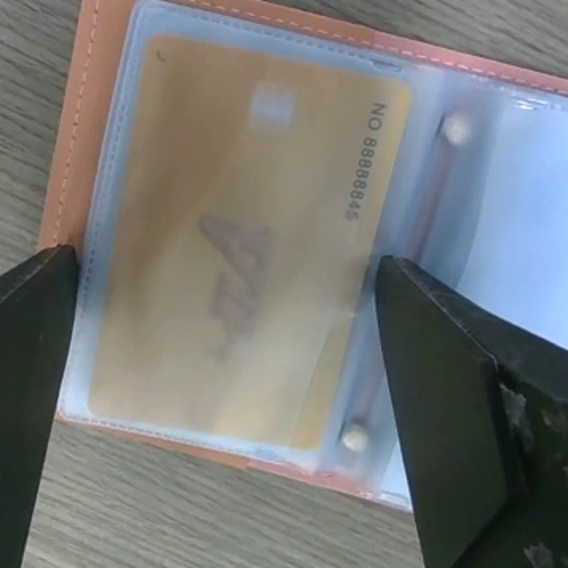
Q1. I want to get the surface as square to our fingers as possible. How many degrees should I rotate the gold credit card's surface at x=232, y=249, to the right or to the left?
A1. turn it 3 deg to the right

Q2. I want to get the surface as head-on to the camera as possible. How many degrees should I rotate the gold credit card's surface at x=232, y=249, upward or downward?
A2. turn it 17 deg upward

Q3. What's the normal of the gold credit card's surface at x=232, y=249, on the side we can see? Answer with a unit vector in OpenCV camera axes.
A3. (0.03, 0.34, -0.94)

